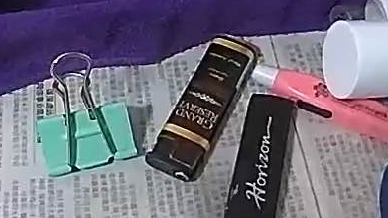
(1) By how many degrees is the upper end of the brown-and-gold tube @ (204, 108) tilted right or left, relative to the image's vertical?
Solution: 25 degrees right
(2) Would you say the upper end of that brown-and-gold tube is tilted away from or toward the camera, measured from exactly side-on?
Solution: away
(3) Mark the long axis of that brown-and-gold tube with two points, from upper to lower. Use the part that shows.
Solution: (237, 38) and (171, 178)
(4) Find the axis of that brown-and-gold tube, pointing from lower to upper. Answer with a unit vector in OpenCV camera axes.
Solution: x=0.38, y=-0.78, z=0.50
